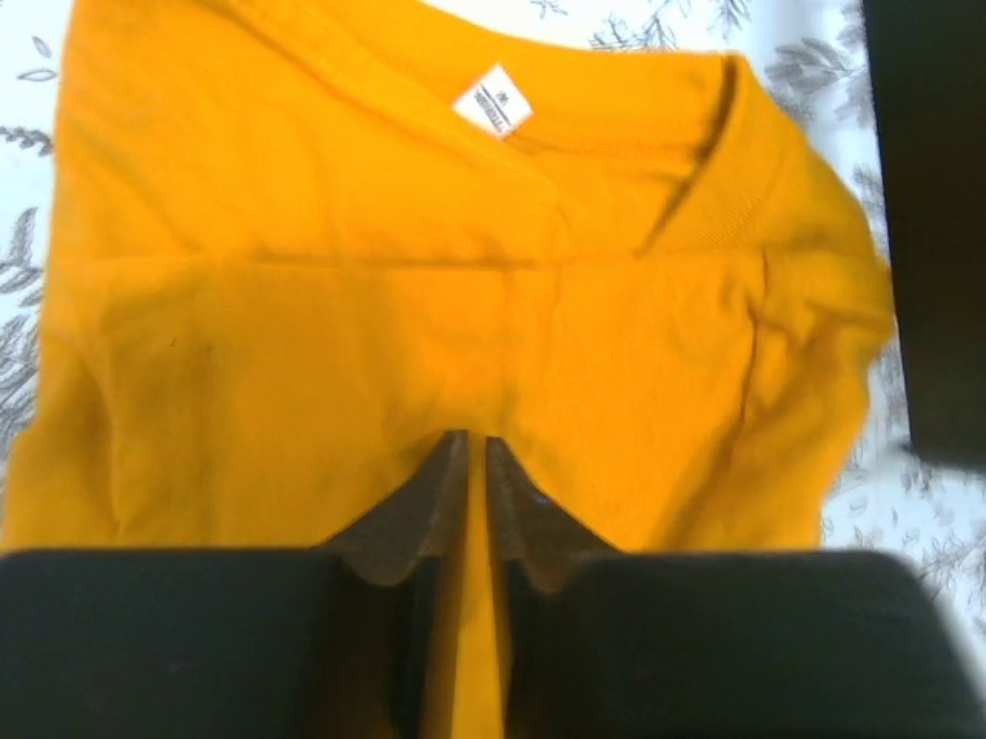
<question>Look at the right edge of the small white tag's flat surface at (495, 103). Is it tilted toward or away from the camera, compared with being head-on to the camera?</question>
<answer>away</answer>
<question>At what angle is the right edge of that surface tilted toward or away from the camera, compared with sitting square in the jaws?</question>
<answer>away by 7 degrees</answer>
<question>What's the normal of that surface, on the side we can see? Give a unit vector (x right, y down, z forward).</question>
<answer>x=0.13, y=0.00, z=-0.99</answer>
